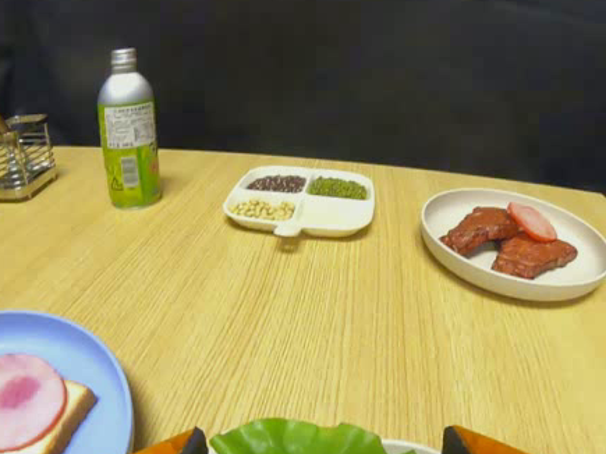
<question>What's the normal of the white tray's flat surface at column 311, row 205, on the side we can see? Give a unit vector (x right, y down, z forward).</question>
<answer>x=0.00, y=-0.87, z=-0.50</answer>
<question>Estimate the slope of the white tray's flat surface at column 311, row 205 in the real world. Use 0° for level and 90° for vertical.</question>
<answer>2°</answer>
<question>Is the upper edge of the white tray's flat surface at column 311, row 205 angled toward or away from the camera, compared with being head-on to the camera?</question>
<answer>away</answer>
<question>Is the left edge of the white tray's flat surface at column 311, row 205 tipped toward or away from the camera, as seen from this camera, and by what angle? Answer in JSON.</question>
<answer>{"direction": "toward", "degrees": 2}</answer>
